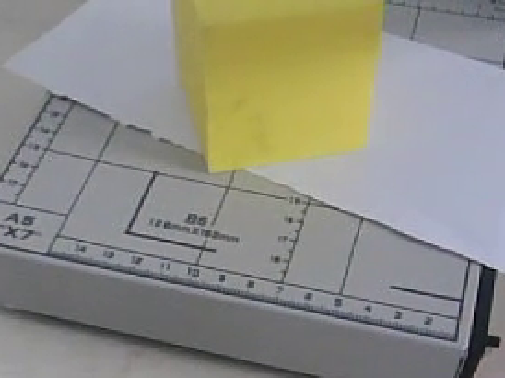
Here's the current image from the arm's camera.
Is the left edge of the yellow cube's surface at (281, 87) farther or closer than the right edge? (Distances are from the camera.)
closer

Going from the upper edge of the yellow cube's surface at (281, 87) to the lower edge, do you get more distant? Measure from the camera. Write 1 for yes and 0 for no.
1

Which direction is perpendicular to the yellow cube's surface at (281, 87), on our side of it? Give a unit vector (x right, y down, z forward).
(0.24, 0.66, -0.71)

